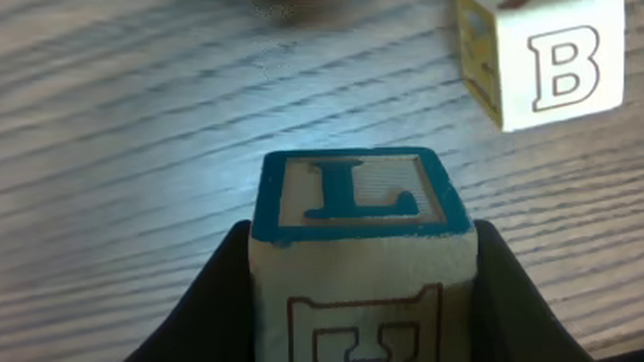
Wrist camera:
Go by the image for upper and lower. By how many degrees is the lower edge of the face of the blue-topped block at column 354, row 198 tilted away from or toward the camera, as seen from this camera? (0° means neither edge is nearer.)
62° toward.
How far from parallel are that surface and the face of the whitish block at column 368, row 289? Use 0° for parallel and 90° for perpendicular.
87°.
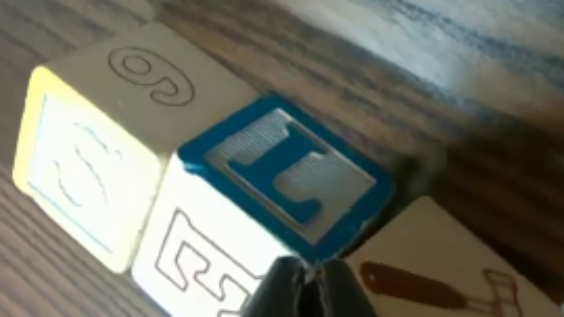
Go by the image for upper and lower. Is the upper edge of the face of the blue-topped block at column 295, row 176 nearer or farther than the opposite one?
Farther.
